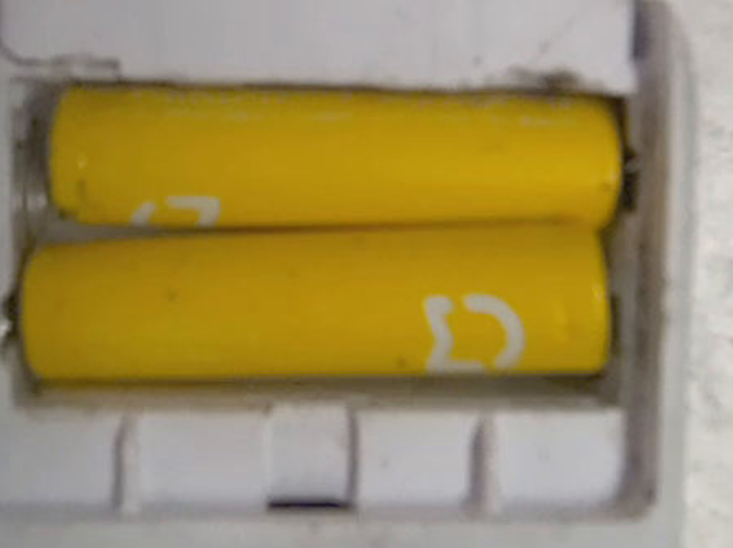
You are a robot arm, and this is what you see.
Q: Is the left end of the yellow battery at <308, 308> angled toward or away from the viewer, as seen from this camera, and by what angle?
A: toward the viewer by 2 degrees
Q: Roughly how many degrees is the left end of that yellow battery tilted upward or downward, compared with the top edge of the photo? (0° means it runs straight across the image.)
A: downward by 1 degree
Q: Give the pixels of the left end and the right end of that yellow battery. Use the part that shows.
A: <17, 315> and <608, 300>
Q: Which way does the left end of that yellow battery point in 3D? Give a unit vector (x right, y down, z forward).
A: (-1.00, 0.04, -0.08)
